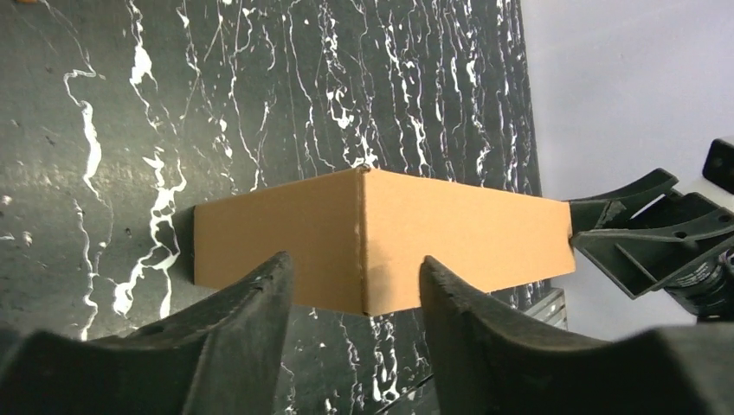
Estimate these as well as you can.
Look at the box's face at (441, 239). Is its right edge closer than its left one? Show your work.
Normal (right, down, forward): [0.70, -0.09, -0.71]
Result: No.
